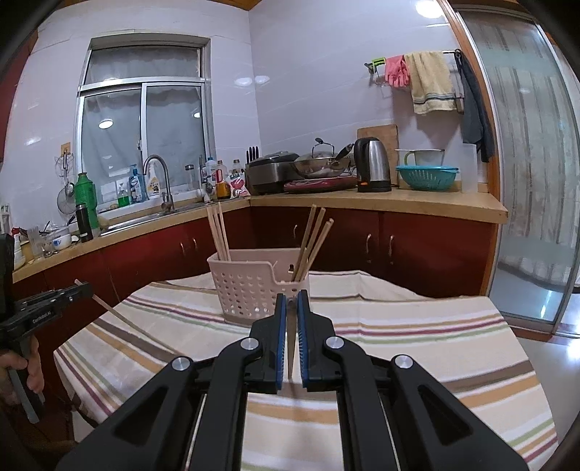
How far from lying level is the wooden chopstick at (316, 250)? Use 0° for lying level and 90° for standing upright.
57 deg
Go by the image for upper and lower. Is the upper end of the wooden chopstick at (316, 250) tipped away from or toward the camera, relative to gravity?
toward
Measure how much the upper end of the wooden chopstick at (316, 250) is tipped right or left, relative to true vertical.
right by 25 deg
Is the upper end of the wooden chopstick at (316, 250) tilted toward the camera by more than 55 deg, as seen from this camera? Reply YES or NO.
NO
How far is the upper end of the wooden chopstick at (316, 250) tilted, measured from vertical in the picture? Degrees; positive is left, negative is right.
-26
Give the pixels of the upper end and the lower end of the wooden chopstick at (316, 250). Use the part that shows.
(331, 218) and (300, 281)
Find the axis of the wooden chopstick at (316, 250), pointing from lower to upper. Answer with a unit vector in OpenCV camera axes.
x=0.26, y=-0.73, z=-0.63
